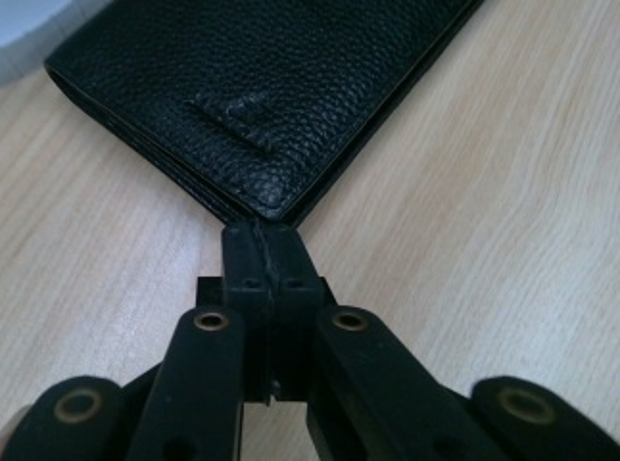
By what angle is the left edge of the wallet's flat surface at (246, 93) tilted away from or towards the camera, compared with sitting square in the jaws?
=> 0 degrees
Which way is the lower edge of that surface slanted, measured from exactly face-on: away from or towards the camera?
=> towards
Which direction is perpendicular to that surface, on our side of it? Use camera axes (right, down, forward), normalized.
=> (0.22, -0.27, -0.94)
